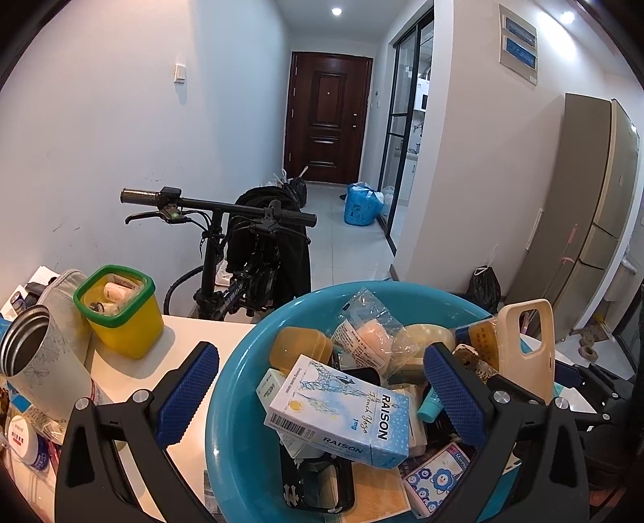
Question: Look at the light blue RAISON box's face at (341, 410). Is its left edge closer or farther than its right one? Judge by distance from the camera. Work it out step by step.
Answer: Normal (right, down, forward): (0.33, -0.89, -0.32)
Result: Closer.

